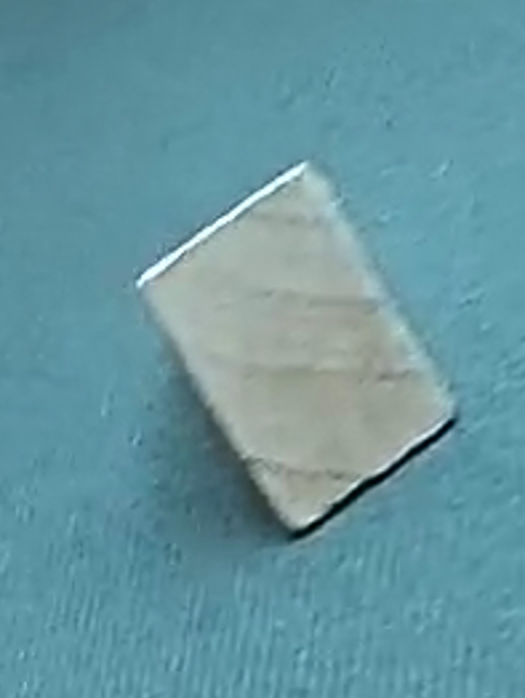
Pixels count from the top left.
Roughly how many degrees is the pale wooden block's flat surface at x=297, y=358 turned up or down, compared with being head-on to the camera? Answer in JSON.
{"direction": "down", "degrees": 1}

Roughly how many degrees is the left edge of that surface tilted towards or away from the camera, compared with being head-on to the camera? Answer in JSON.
{"direction": "away", "degrees": 6}

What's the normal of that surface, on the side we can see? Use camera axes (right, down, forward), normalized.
(-0.12, 0.02, -0.99)

